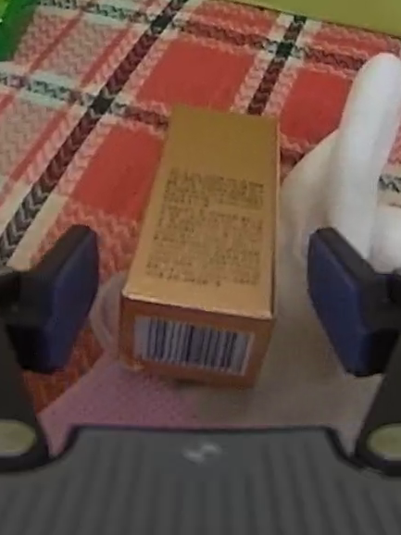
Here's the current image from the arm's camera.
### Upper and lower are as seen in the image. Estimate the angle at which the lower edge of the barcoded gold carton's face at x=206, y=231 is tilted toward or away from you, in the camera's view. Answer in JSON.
{"direction": "toward", "degrees": 42}

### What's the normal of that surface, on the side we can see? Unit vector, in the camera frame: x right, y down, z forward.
x=0.04, y=-0.63, z=-0.77

